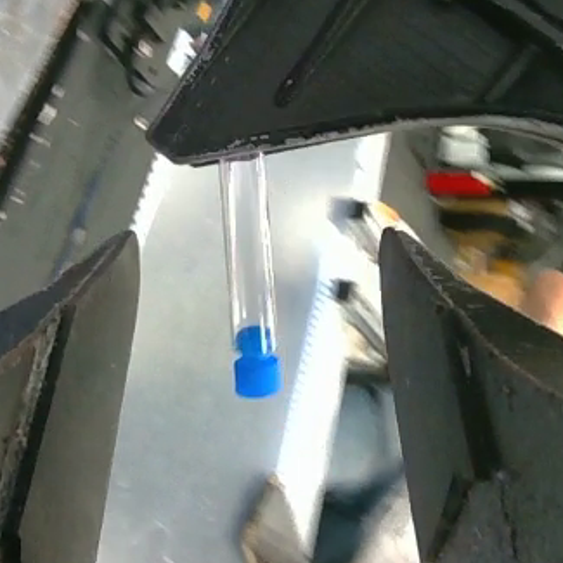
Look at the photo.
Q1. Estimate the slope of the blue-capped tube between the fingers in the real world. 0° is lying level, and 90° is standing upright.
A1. 3°

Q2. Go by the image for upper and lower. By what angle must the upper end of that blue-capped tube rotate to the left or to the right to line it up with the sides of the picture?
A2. turn it 5° to the right

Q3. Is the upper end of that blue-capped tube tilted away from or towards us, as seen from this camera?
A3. towards us

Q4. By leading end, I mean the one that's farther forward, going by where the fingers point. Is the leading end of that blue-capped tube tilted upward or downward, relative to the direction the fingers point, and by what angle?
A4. 42° upward

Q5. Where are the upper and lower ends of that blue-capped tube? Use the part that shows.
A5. (241,156) and (261,396)

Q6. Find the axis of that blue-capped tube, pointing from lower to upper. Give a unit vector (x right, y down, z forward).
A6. x=-0.08, y=-0.97, z=-0.22

